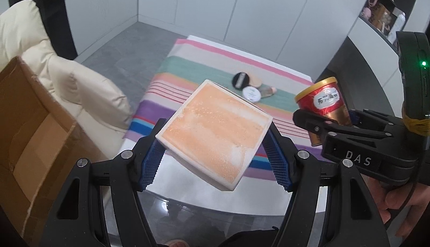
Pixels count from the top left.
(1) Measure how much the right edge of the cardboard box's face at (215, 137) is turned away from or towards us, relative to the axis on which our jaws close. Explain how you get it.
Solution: Normal (right, down, forward): (0.08, -0.34, -0.94)
Line between the fingertips: (1.00, 0.00, 0.02)
Result: away from us by 3°
